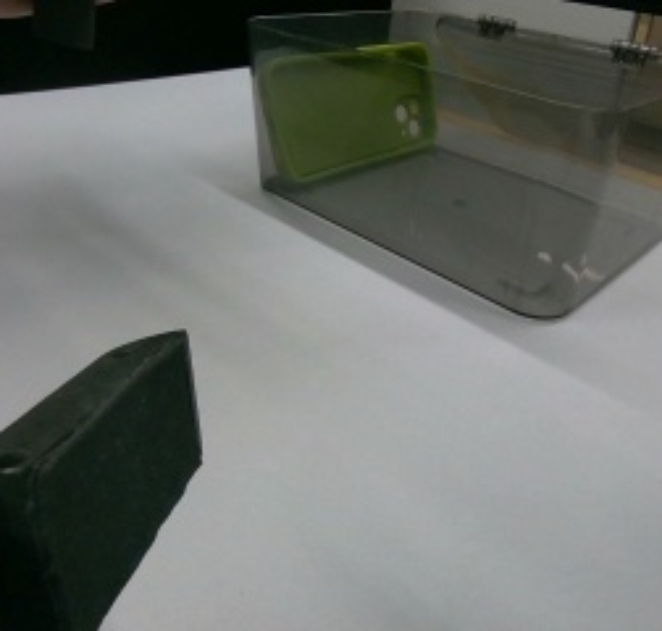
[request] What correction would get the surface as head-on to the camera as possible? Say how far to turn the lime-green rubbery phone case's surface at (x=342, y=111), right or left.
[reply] turn it right by 49 degrees
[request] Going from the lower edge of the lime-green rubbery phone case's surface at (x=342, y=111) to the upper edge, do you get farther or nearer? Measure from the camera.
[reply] nearer
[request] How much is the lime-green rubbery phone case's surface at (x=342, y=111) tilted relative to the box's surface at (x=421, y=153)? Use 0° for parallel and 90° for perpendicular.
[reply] 1 degree
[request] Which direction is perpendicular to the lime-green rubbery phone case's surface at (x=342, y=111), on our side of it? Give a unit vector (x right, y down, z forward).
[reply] x=-0.75, y=0.38, z=-0.53
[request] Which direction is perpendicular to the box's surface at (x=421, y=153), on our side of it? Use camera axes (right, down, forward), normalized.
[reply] x=-0.74, y=0.39, z=-0.55
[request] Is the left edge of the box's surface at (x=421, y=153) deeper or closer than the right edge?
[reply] deeper
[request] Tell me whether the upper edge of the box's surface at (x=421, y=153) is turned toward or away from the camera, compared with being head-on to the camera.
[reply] toward the camera
